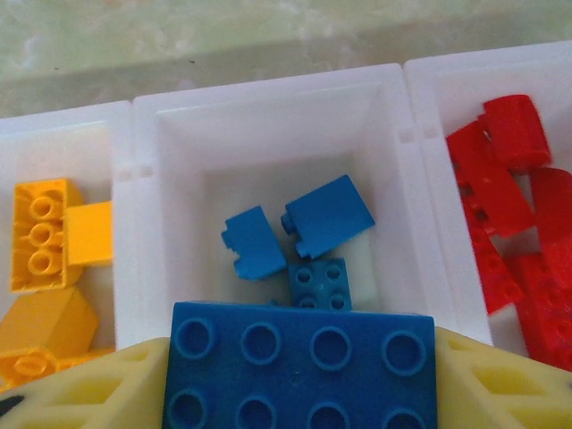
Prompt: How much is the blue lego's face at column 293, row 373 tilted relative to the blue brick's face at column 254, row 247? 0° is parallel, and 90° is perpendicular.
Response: 4 deg

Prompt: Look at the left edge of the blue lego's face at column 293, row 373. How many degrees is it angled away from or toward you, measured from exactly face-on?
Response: 3 deg away from me

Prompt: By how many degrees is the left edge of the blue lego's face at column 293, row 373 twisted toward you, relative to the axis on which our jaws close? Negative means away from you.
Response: -3

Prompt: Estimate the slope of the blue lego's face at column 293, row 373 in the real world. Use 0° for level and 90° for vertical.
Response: 3 deg

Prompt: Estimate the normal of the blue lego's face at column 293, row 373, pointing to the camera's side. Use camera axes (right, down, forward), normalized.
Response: [-0.08, -0.25, -0.97]

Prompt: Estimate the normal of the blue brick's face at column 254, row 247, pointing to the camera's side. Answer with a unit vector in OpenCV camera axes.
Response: [-0.06, -0.18, -0.98]

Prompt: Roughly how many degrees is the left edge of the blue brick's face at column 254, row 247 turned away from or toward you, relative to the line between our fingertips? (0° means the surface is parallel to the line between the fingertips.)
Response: 2 deg away from me

